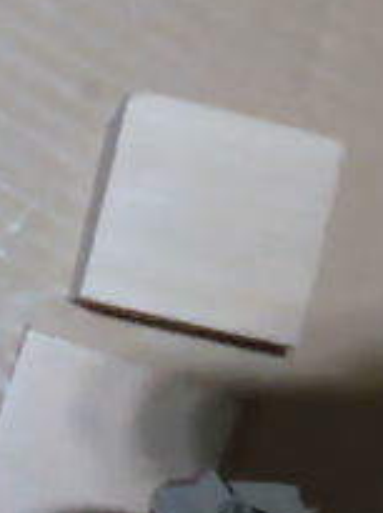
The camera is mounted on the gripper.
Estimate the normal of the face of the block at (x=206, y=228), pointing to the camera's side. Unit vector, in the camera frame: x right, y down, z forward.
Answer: [0.13, -0.04, -0.99]
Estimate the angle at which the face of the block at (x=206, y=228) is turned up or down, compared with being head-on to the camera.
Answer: 4 degrees up
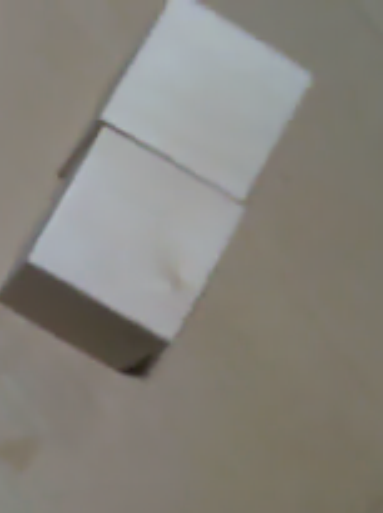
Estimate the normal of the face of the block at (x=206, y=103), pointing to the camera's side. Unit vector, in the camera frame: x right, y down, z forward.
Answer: [0.35, -0.28, -0.89]
